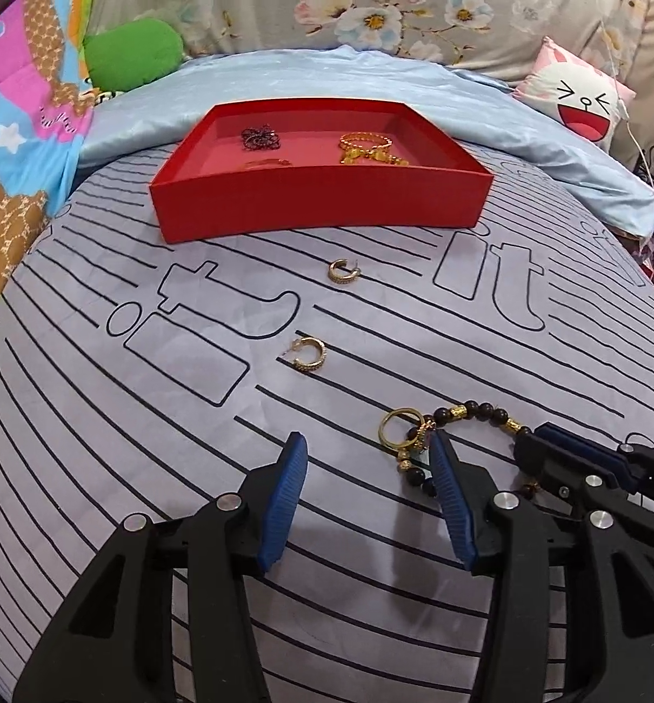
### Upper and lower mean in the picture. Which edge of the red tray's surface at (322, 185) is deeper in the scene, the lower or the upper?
the lower edge

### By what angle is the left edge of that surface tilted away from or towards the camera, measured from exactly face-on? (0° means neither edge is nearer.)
towards the camera by 7 deg

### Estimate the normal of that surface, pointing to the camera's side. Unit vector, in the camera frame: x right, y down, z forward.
x=0.13, y=0.83, z=-0.54

